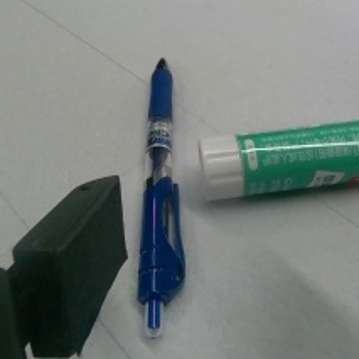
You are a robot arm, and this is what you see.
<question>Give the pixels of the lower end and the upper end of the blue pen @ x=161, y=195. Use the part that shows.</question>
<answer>x=161, y=335 and x=161, y=59</answer>
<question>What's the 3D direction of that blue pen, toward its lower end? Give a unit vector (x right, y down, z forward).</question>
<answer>(0.03, 0.79, -0.61)</answer>
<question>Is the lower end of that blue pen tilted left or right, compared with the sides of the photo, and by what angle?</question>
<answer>0 degrees</answer>
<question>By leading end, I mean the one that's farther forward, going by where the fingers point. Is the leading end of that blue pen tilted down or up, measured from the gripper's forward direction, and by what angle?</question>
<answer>34 degrees up</answer>
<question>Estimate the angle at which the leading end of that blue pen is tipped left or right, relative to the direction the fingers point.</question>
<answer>7 degrees left</answer>
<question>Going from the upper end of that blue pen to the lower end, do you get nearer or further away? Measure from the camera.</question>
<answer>nearer</answer>
